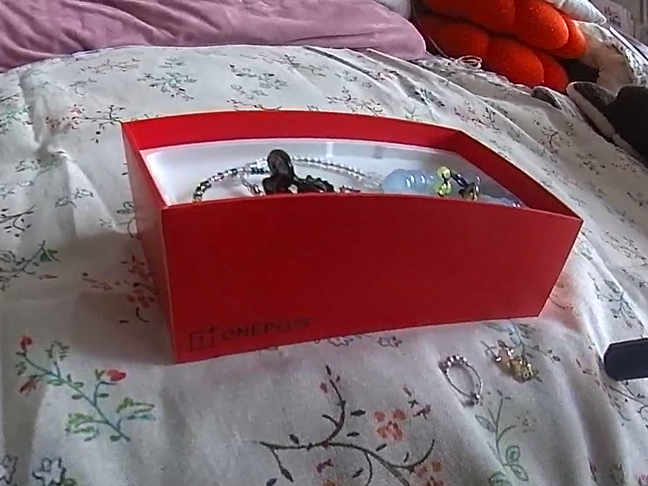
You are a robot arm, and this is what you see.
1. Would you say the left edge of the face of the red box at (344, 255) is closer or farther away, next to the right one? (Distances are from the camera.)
closer
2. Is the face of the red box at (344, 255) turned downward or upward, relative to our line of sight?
downward
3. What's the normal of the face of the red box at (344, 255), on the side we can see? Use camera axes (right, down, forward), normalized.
(0.42, 0.48, -0.77)
